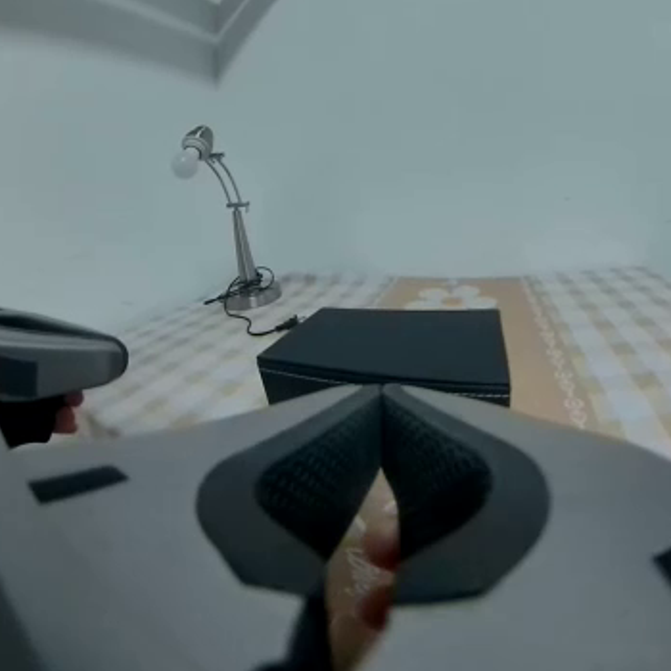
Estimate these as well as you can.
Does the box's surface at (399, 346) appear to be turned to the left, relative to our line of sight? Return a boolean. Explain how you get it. Normal (right, down, forward): [-0.15, -0.89, -0.44]
Result: true
